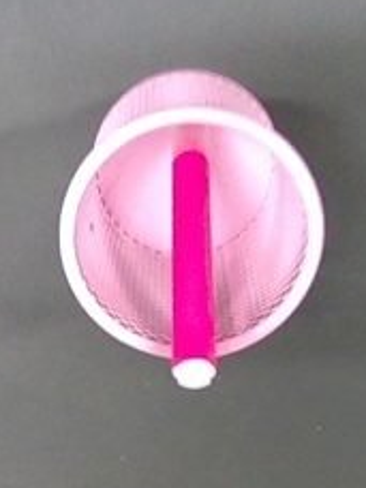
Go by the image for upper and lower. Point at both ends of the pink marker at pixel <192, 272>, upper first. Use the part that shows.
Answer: <191, 150> and <192, 388>
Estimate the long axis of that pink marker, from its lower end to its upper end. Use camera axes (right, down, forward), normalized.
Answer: [0.00, -0.76, 0.65]
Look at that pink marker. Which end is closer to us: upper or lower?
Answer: the lower end
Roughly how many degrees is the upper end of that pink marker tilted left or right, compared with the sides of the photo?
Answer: 0°
